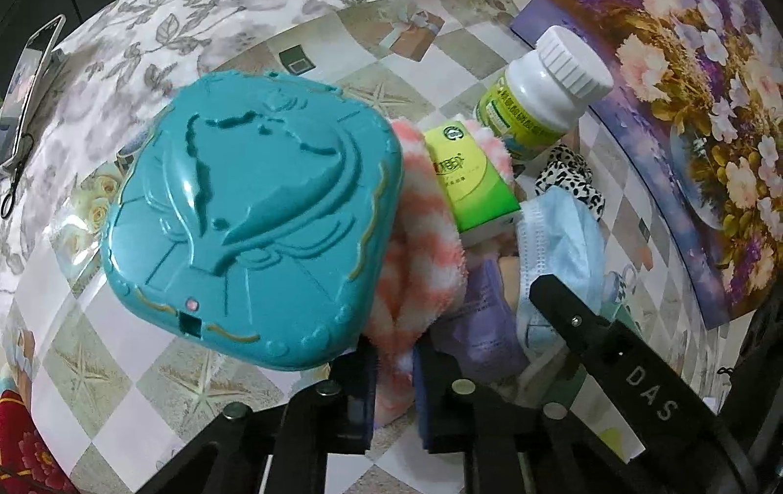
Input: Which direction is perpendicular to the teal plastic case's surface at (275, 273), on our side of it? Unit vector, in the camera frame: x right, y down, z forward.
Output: (0.29, -0.21, -0.93)
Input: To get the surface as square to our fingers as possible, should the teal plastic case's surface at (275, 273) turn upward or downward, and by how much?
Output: Turn it 27 degrees down.
